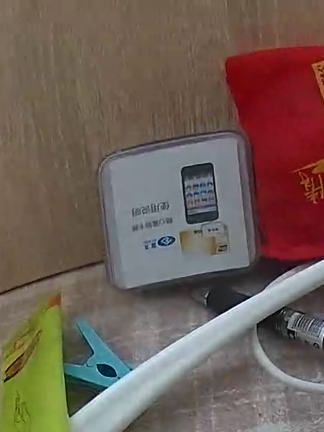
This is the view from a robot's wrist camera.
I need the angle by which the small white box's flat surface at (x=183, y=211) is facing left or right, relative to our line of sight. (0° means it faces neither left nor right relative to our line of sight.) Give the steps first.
Normal (right, down, forward): [-0.18, -0.14, -0.97]
Result: Left by 8 deg
